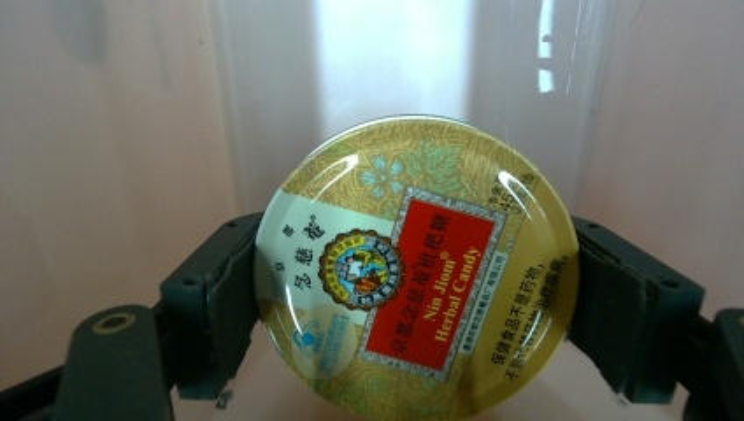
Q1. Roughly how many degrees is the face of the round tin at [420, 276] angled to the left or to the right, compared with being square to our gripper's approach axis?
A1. 3° to the left

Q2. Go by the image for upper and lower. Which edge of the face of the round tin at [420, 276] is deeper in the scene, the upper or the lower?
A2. The lower edge

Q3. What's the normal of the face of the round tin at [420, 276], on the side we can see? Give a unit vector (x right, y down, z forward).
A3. (-0.04, 0.16, -0.99)

